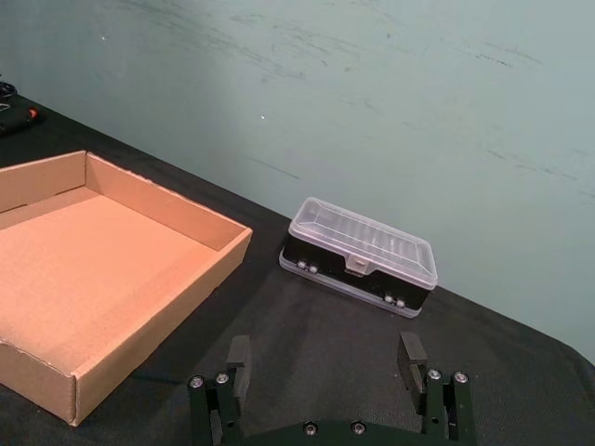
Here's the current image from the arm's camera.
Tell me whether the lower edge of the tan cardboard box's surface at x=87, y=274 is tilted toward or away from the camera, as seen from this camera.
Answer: toward
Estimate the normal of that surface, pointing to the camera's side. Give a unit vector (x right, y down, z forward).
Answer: [0.31, -0.84, -0.45]
